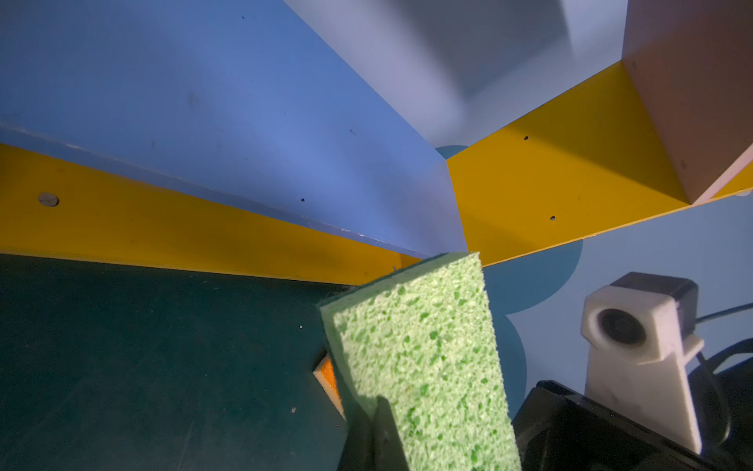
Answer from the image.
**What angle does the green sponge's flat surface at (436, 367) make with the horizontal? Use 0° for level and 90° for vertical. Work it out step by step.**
Normal (right, down, forward): x=0.48, y=-0.11, z=-0.87
Up: x=0.77, y=-0.33, z=-0.55
Result: 28°

